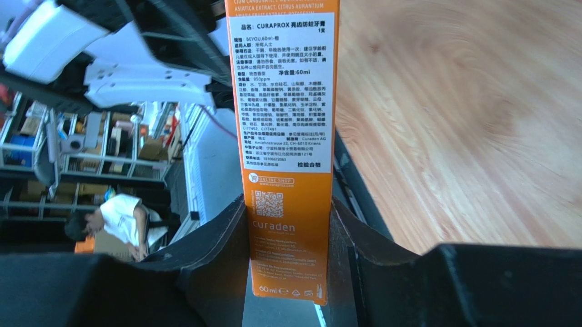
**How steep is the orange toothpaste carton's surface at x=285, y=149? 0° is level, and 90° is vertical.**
54°

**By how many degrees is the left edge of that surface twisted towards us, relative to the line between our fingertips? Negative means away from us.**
-8

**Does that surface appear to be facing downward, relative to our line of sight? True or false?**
True

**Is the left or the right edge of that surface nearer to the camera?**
The right edge

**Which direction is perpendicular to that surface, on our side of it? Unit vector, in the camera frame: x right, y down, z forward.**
(-0.14, 0.38, -0.91)

